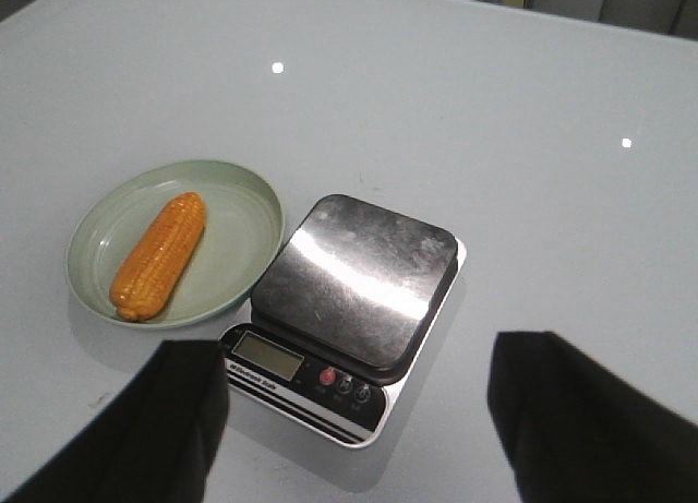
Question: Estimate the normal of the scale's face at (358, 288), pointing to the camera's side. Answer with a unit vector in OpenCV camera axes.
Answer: [-0.06, -0.61, -0.79]

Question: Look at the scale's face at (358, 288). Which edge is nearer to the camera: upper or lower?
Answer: Lower

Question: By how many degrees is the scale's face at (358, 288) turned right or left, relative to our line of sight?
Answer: 4° left

